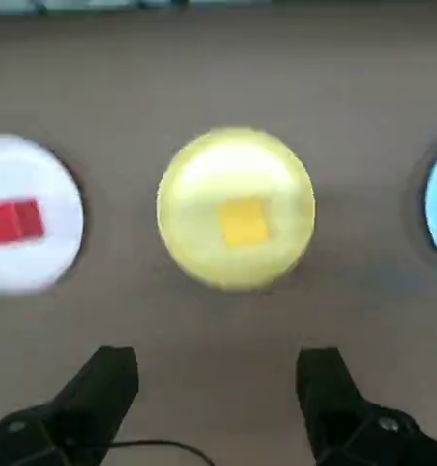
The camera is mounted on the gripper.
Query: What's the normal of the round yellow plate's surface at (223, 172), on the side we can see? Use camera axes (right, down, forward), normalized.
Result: [-0.06, 0.12, -0.99]
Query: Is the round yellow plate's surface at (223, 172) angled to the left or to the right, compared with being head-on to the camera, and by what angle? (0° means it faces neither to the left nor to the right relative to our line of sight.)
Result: left by 3 degrees
